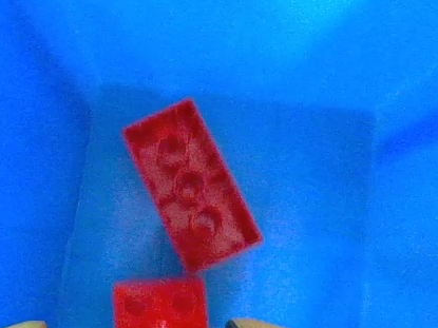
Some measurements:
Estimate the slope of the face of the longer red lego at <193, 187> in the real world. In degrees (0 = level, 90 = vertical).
2 degrees
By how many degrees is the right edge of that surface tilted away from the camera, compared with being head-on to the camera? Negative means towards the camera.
3
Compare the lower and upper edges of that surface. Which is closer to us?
Lower
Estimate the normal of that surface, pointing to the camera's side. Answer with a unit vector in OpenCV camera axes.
x=0.10, y=-0.22, z=-0.97
